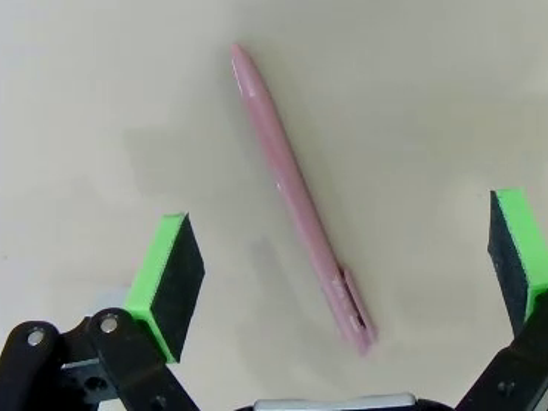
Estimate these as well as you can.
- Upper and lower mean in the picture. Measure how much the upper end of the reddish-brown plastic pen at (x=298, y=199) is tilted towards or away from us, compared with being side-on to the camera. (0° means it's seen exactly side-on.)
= 28° towards us
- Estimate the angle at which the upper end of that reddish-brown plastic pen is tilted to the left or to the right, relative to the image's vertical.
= 23° to the left
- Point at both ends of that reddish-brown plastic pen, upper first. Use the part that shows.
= (x=236, y=44) and (x=365, y=351)
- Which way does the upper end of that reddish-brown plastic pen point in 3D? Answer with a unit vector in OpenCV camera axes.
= [-0.36, -0.83, -0.43]
